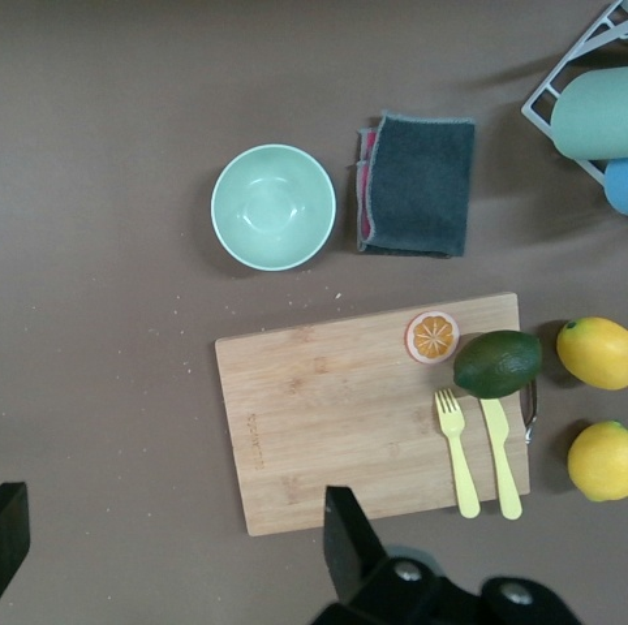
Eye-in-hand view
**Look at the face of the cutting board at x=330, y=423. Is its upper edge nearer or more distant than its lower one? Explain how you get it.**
Normal (right, down, forward): [0.18, 0.16, -0.97]
Result: nearer

